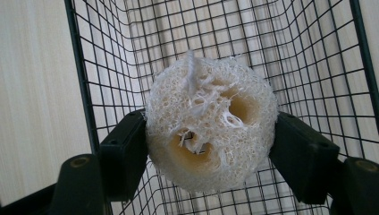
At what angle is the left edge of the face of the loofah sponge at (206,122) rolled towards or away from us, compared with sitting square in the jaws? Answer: 2 degrees towards
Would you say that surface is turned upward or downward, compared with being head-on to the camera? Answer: Down
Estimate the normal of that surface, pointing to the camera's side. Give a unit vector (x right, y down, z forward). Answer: [0.05, 0.15, -0.99]
